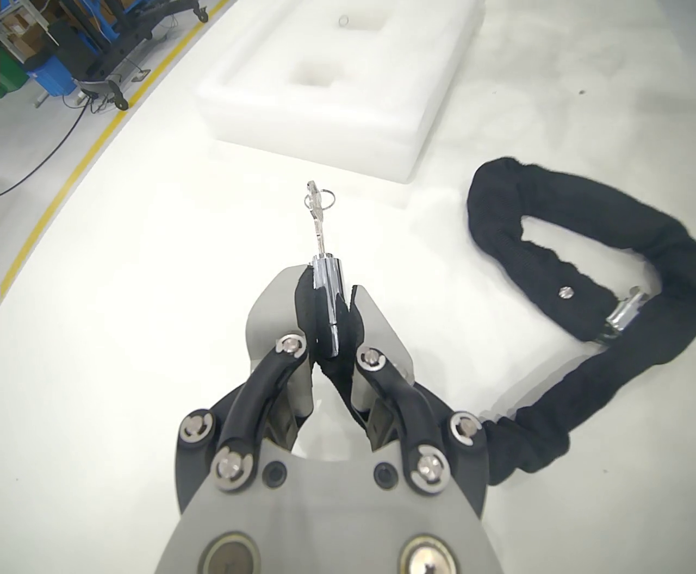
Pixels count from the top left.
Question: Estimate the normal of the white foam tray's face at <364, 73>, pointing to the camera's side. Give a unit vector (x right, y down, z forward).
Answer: (-0.09, -0.38, -0.92)

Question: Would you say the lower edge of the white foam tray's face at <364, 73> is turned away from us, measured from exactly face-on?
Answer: No

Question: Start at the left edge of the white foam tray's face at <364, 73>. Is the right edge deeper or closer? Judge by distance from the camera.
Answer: Closer

